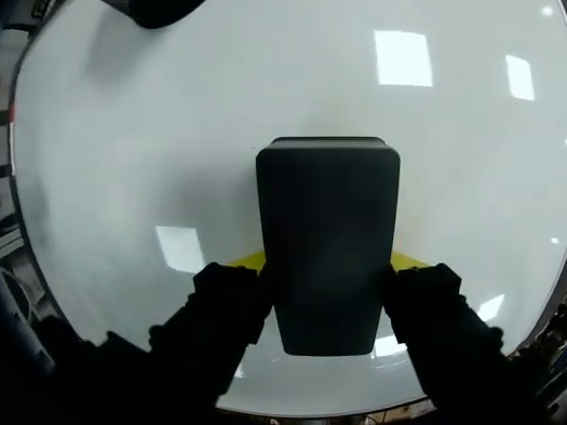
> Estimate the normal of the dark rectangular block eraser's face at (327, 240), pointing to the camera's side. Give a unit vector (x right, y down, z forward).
x=-0.17, y=0.33, z=-0.93
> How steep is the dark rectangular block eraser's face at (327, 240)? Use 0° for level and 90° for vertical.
3 deg.
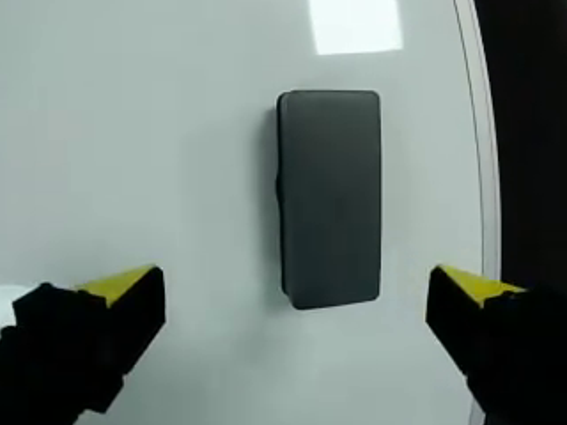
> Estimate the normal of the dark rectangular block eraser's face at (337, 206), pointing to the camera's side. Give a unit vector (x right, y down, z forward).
x=0.11, y=0.16, z=-0.98
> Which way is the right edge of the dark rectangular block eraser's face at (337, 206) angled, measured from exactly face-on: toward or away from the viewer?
Away.
